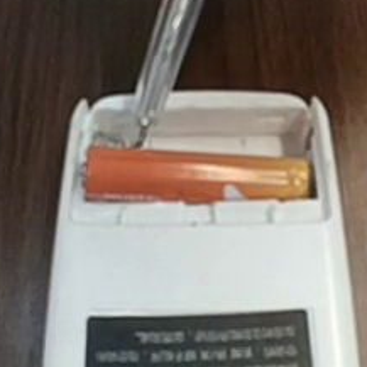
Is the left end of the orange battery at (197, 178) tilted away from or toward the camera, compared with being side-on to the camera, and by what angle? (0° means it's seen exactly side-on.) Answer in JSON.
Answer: {"direction": "toward", "degrees": 8}
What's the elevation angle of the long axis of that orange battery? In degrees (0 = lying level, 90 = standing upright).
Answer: 7 deg.
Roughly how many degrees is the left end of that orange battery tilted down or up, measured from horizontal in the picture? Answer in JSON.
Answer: {"direction": "up", "degrees": 1}
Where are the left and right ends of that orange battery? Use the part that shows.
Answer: (85, 175) and (310, 178)
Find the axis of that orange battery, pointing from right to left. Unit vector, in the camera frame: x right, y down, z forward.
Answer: [-0.99, -0.01, -0.11]
